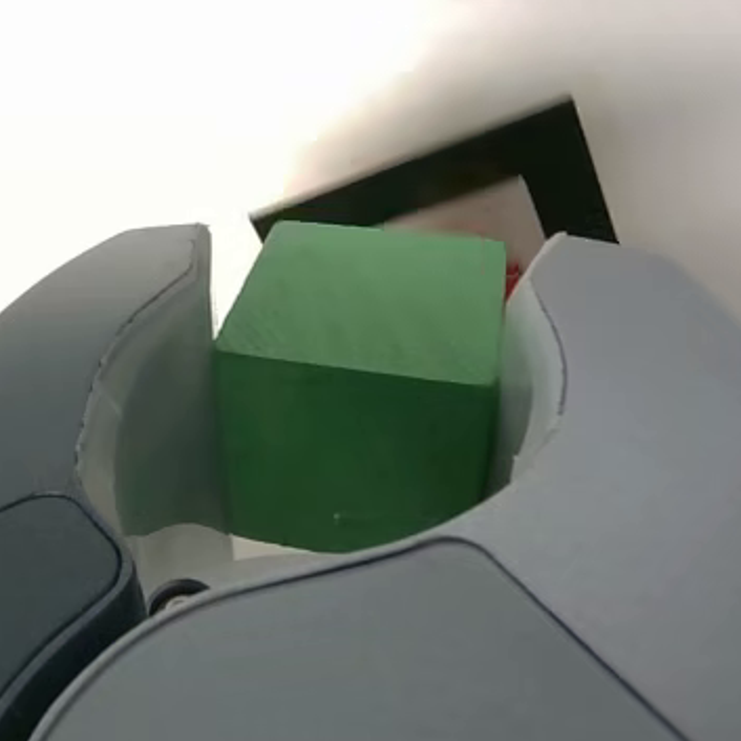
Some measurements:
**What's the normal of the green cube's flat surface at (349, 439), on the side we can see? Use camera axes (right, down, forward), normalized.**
x=-0.14, y=0.52, z=-0.84

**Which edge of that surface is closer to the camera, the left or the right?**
the right edge

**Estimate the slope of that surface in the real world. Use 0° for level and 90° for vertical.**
6 deg

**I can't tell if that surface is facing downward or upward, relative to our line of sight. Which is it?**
downward

